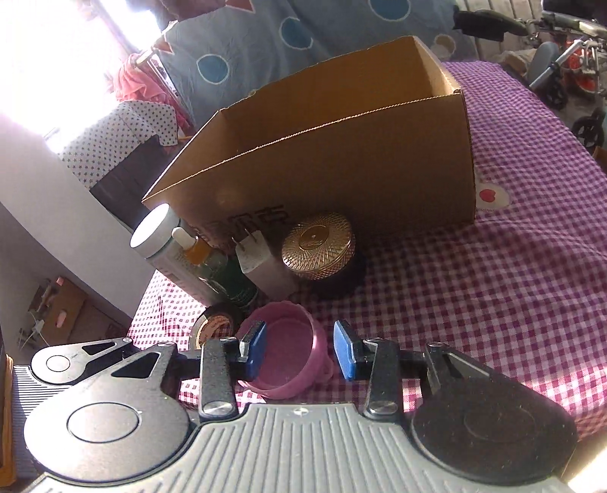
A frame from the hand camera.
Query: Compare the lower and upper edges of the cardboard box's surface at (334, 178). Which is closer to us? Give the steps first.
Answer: Normal (right, down, forward): (-0.20, 0.79, -0.58)
Result: Upper.
